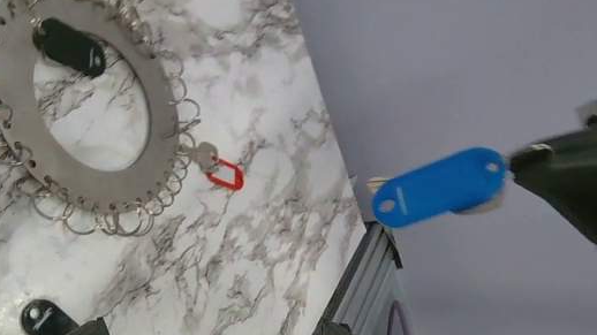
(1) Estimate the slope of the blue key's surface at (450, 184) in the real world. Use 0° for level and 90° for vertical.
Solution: 74°.
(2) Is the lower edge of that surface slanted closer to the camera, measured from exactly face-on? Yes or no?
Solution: Yes.
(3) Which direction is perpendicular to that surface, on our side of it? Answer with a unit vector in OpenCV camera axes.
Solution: x=-0.25, y=-0.26, z=-0.93
